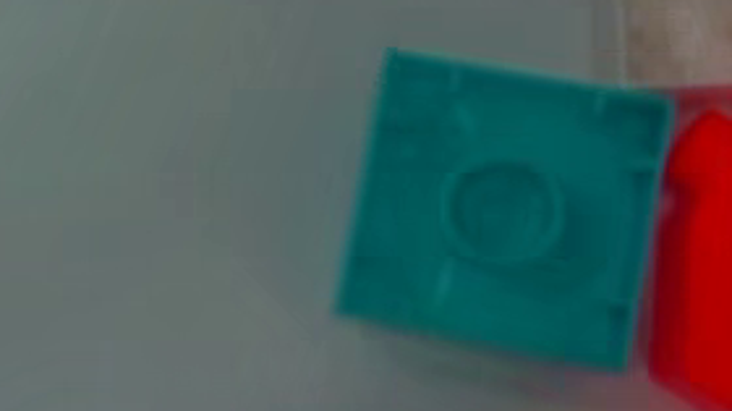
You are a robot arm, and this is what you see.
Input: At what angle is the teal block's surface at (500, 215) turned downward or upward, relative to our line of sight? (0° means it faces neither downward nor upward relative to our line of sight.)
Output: up by 6 degrees
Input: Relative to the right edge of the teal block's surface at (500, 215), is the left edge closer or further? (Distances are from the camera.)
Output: closer
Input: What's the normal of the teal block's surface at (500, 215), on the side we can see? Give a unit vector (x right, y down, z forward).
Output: x=0.08, y=-0.11, z=-0.99
